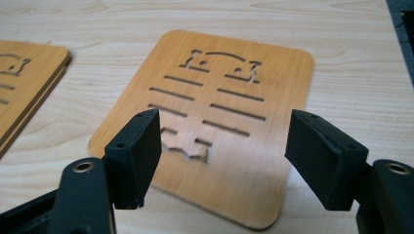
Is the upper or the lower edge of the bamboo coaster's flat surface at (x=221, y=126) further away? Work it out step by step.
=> Normal (right, down, forward): [-0.15, -0.49, -0.86]
Result: The upper edge
